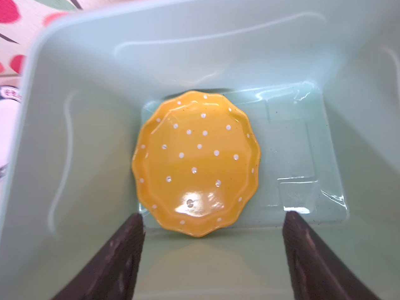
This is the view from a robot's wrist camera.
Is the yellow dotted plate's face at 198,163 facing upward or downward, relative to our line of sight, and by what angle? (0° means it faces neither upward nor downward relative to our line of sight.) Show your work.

Normal (right, down, forward): x=-0.17, y=-0.12, z=-0.98
Result: Up by 4 deg

